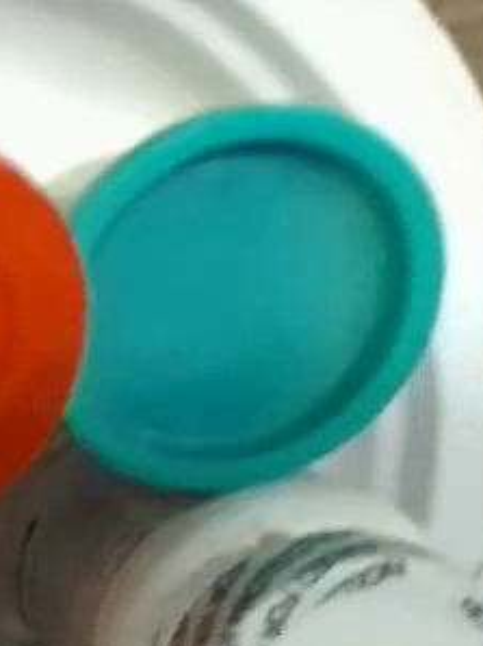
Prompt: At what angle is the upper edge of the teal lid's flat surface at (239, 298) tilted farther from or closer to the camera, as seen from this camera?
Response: 7° closer to the camera

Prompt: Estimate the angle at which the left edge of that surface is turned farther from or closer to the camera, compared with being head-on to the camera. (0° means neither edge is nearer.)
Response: 22° closer to the camera

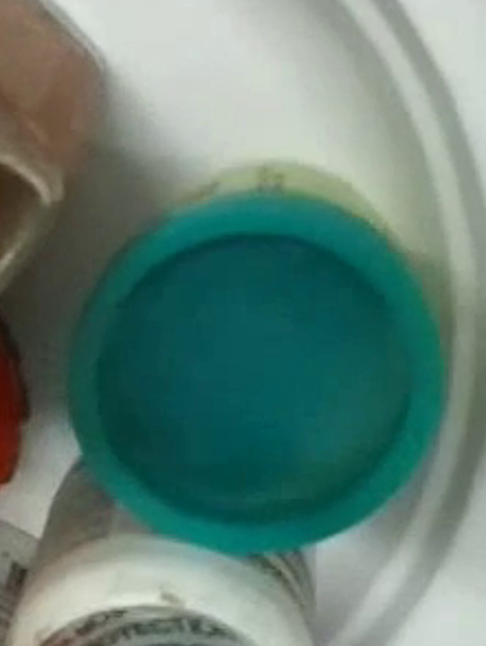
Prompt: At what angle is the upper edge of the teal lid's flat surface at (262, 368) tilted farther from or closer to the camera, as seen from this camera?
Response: 18° closer to the camera

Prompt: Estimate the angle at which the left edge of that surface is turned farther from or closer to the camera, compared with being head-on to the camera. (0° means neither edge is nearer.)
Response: 0°

